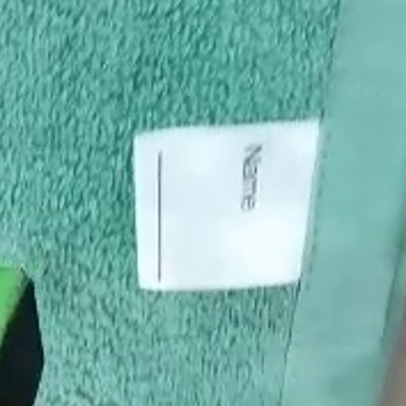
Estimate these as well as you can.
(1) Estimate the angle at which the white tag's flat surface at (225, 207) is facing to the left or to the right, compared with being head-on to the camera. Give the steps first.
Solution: Normal (right, down, forward): x=-0.12, y=0.53, z=-0.84
Result: 7° to the left
